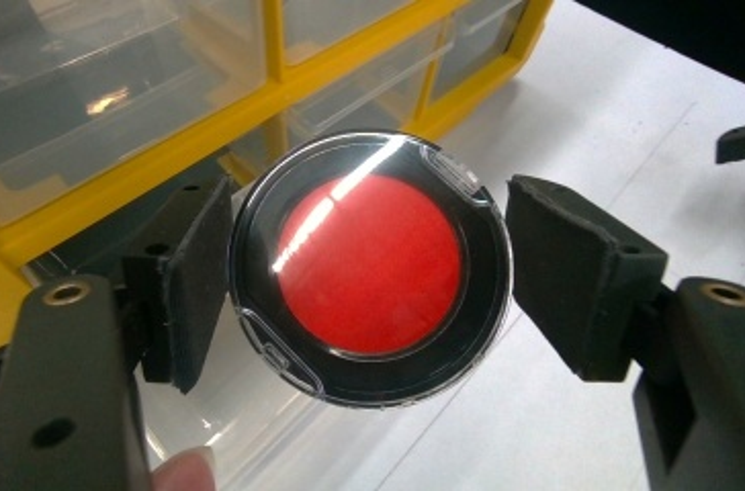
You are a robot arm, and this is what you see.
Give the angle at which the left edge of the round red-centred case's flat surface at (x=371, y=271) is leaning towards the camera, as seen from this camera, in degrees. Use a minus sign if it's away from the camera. 5
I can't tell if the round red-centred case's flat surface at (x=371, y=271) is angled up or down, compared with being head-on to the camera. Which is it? Up
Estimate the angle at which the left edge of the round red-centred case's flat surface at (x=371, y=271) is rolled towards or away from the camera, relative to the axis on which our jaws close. Towards by 1°
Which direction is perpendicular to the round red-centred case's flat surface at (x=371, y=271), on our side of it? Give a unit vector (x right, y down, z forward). [0.09, -0.20, -0.97]
